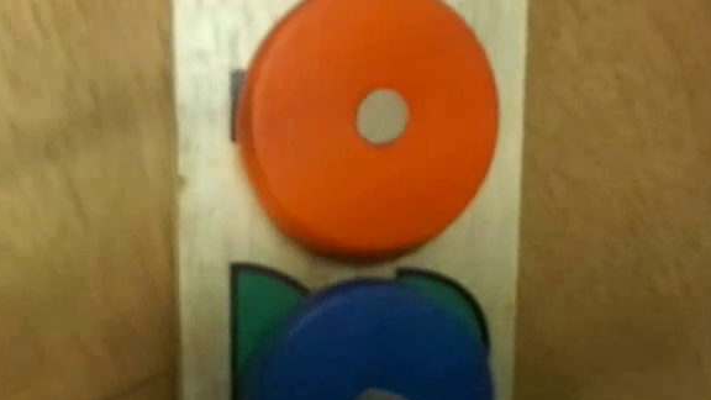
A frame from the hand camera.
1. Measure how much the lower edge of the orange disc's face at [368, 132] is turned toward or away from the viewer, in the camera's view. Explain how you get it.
Normal (right, down, forward): (0.26, -0.02, -0.97)
Result: toward by 5 degrees
